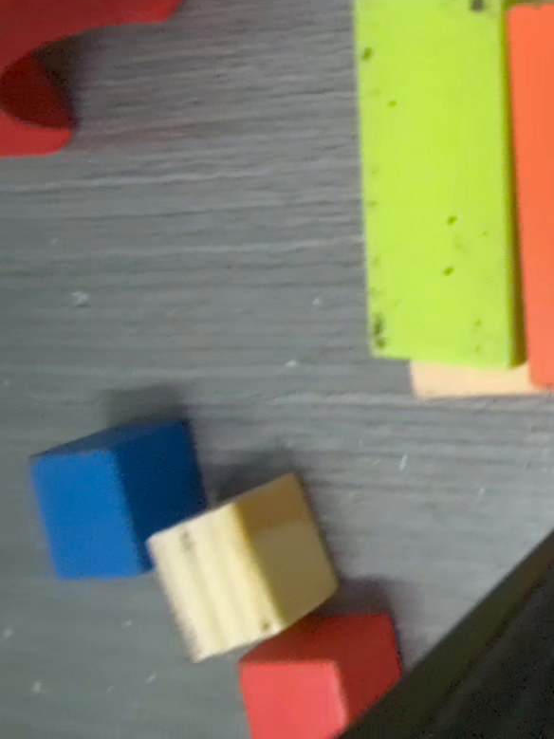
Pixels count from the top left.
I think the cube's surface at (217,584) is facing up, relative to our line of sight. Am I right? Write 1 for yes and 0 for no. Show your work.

Normal (right, down, forward): (-0.78, 0.29, -0.55)
Result: 0

